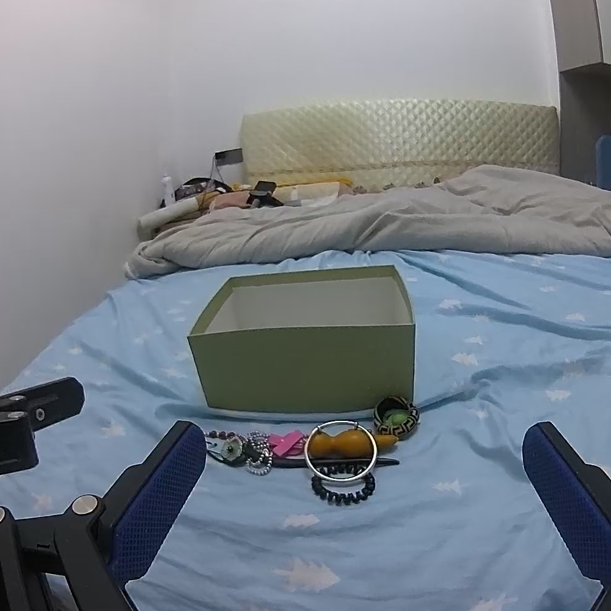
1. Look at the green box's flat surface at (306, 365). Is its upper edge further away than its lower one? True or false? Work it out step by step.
Normal (right, down, forward): (-0.13, 0.35, -0.93)
Result: False.
